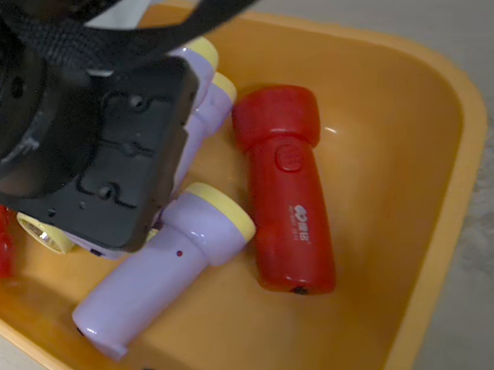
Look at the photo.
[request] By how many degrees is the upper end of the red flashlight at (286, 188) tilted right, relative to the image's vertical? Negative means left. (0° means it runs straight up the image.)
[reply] -7
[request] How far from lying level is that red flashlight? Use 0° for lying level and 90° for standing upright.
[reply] 4°.
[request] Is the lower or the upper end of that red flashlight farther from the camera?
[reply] The upper end.
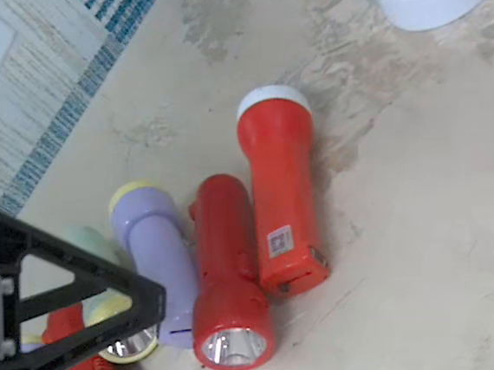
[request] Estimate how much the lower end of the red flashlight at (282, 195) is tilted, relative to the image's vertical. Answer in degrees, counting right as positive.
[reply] 6
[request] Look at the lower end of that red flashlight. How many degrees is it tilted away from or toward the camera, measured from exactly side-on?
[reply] 36° toward the camera.
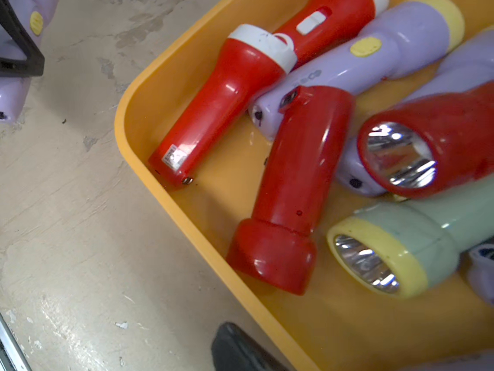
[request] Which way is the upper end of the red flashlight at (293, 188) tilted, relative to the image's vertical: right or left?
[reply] Right.
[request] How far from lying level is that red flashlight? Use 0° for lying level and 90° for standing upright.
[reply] 11°.
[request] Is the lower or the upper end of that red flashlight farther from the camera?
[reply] The upper end.
